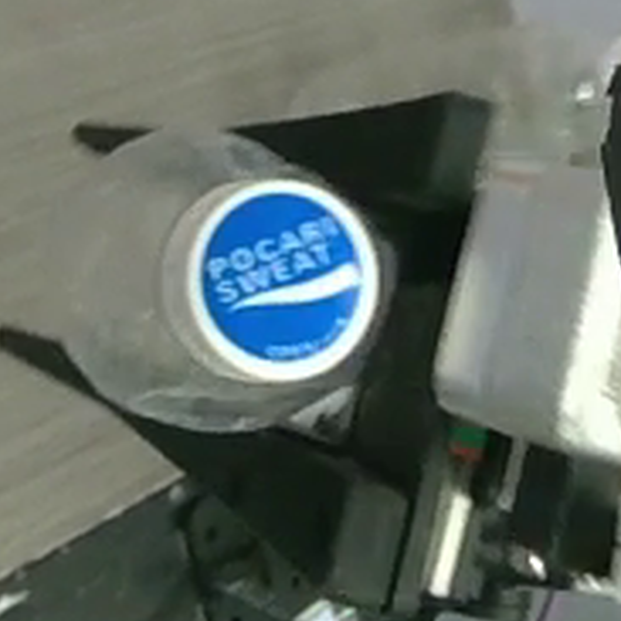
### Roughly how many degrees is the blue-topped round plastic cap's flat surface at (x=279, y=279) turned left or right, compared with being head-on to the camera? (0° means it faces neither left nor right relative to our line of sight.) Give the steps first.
Normal (right, down, forward): (0.13, 0.02, -0.99)
Result: right by 6 degrees

